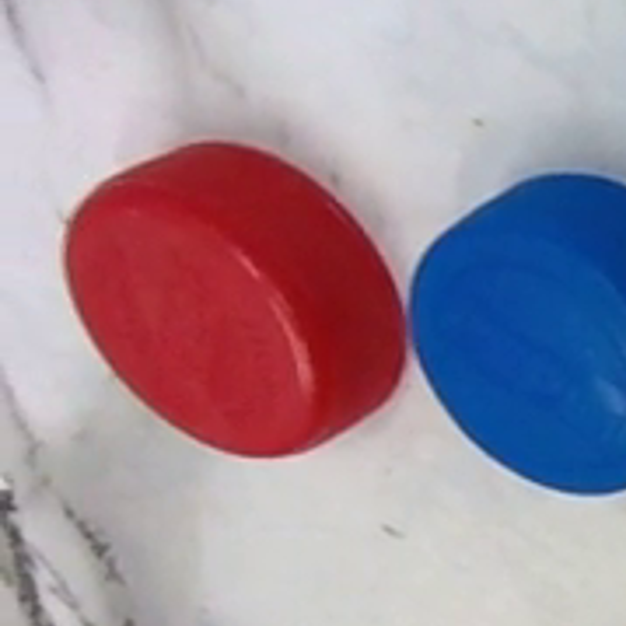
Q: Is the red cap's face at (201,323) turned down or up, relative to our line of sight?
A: down
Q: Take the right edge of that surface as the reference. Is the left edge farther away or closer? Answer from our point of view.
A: farther away
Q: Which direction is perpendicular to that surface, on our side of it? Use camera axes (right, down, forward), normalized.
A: (-0.60, 0.41, -0.68)
